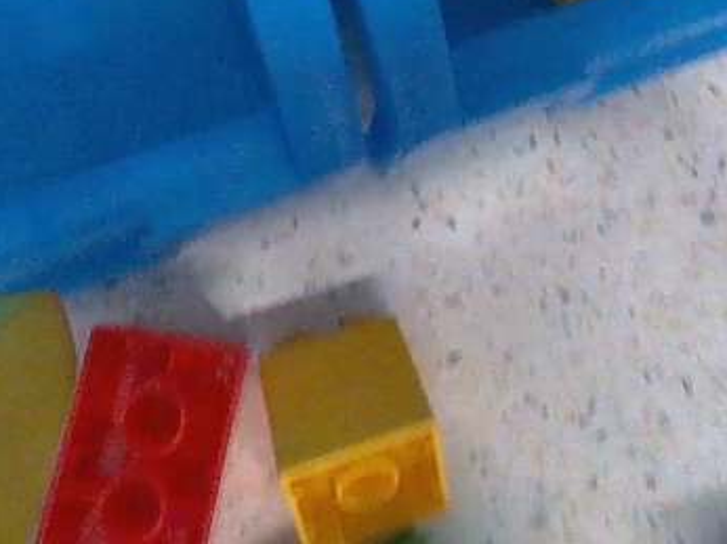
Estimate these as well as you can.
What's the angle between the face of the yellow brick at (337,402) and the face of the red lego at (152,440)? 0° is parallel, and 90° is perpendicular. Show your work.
Normal (right, down, forward): x=-0.14, y=-0.67, z=-0.73
Other normal: x=0.06, y=-0.01, z=-1.00
Result: 43°
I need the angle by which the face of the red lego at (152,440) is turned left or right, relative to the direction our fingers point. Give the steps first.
Normal (right, down, forward): x=0.06, y=-0.01, z=-1.00
Fingers: x=0.05, y=-0.68, z=0.73
Result: 9° right
